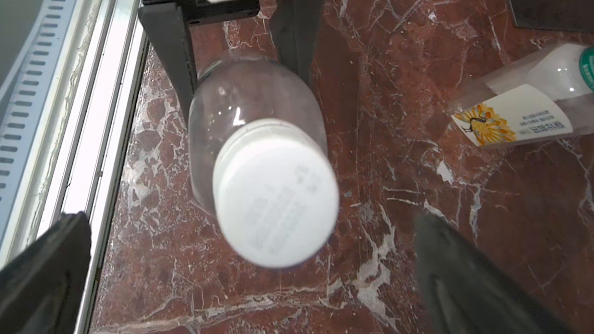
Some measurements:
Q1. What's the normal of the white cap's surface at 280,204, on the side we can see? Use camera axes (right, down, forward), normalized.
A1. (0.21, 0.40, -0.89)

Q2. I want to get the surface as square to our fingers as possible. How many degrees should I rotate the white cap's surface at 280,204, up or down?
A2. turn it 23 degrees down

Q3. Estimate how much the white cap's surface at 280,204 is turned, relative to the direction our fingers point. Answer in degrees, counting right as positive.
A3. 5

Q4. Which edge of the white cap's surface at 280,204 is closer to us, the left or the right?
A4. left

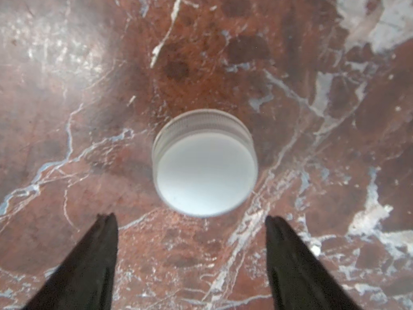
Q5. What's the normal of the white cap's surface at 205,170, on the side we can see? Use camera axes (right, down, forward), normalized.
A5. (0.09, 0.59, -0.80)

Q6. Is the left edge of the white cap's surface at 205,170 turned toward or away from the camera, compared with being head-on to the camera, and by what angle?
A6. 7 degrees toward

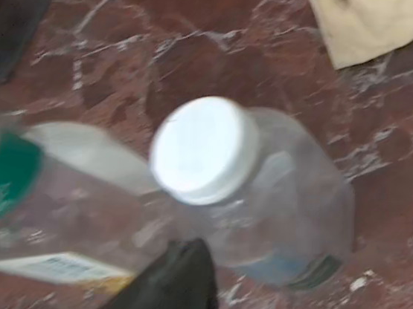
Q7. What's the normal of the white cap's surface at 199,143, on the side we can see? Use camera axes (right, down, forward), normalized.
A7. (-0.44, -0.33, -0.83)

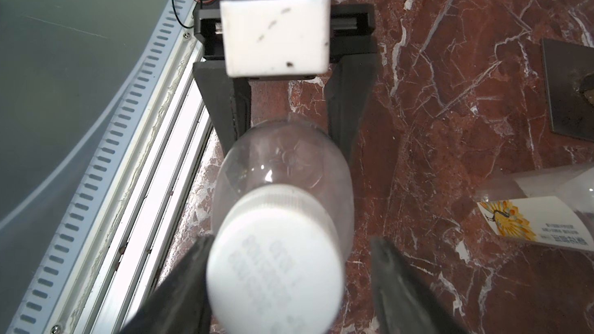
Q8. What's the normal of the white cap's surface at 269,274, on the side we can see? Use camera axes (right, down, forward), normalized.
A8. (0.02, 0.20, -0.98)

